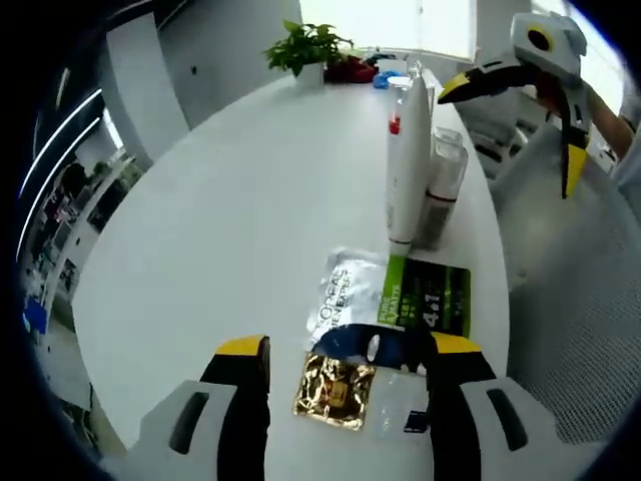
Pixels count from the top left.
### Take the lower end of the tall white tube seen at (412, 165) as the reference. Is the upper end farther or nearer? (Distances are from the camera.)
Nearer.

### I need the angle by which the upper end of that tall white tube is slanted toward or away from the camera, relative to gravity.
3 deg toward.

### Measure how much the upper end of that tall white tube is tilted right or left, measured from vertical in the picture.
6 deg right.

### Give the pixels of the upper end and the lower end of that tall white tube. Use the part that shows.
(417, 75) and (398, 255)

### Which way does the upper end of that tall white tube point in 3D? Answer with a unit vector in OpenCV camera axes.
x=-0.22, y=-0.56, z=-0.80

